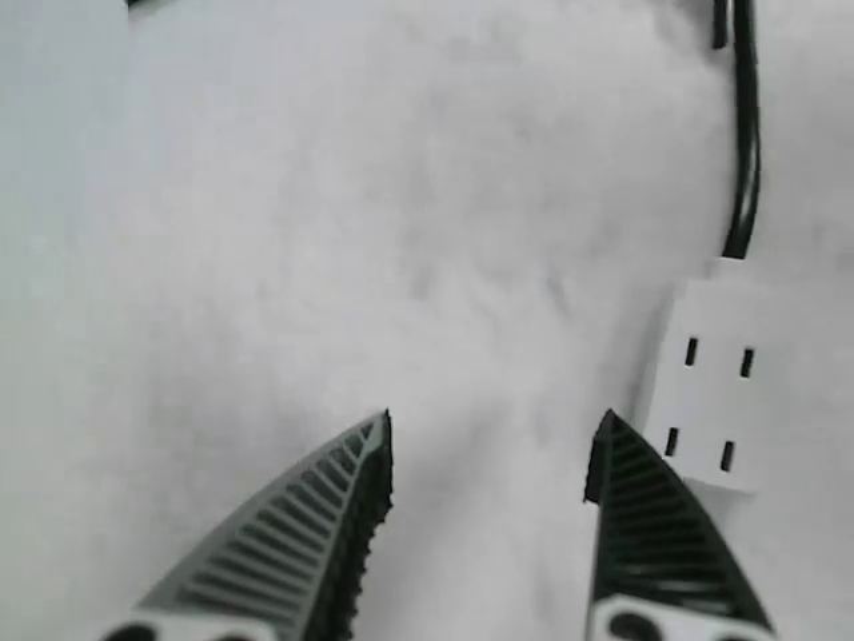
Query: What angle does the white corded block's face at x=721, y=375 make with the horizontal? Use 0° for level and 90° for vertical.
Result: 3°
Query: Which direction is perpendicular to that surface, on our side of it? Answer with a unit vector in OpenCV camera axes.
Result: x=-0.18, y=-0.02, z=-0.98
